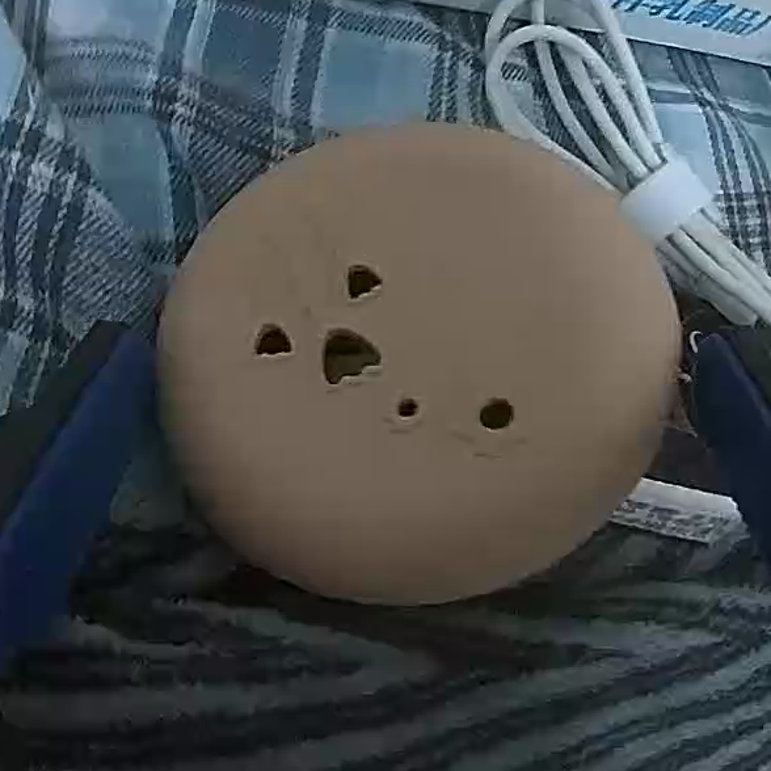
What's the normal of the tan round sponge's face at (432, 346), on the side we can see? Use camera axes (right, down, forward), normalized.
x=-0.05, y=-0.29, z=-0.95
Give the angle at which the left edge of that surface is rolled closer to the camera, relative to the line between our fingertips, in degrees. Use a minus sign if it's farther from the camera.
-1
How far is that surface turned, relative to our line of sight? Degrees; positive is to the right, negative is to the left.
0
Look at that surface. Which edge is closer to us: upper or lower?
The lower edge.
